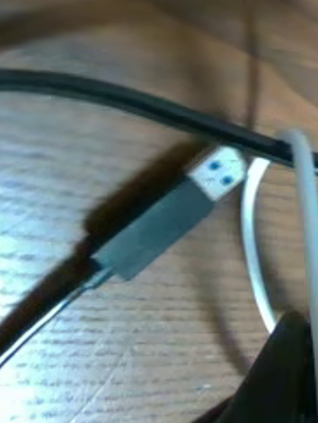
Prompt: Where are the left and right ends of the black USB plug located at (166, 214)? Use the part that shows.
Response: (85, 280) and (240, 154)

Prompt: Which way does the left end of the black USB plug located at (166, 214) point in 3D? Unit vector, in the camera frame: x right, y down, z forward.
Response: (-0.77, 0.64, -0.02)

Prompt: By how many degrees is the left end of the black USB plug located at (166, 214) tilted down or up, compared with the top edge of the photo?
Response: 39 deg down

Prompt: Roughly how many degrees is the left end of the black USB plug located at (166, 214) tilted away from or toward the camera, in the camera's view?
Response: 1 deg toward

